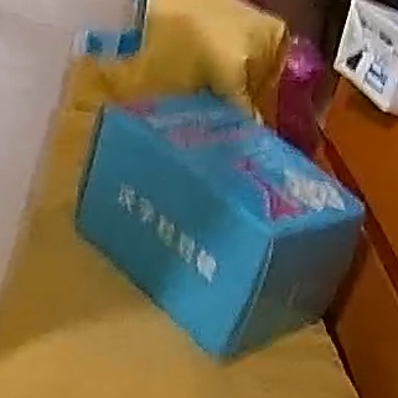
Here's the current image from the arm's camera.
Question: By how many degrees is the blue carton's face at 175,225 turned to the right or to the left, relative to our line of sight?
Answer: 37 deg left

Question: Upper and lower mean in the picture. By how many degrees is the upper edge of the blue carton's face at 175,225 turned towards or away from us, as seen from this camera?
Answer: 6 deg towards

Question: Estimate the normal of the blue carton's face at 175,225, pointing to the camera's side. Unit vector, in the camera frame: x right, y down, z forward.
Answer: x=-0.58, y=0.07, z=-0.81

